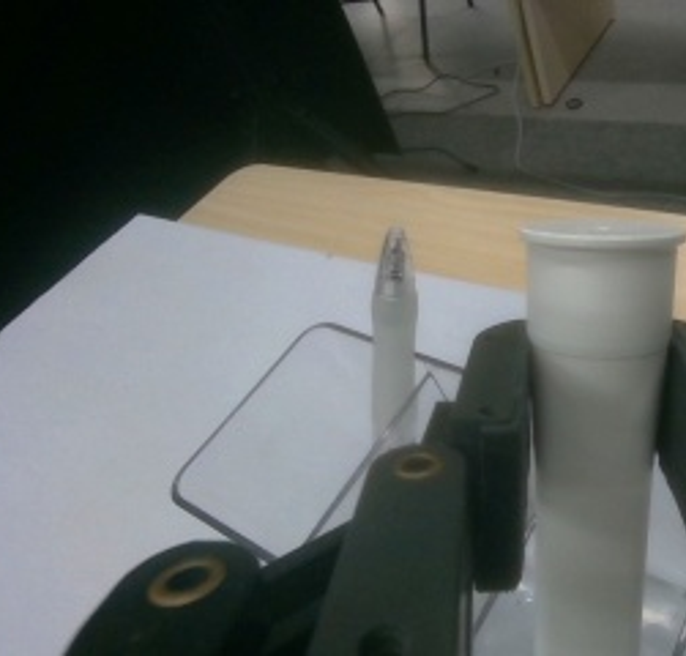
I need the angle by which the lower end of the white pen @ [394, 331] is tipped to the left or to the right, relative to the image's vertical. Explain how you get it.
Ends: lower [389, 436]; upper [398, 228]
Result: to the left by 3°
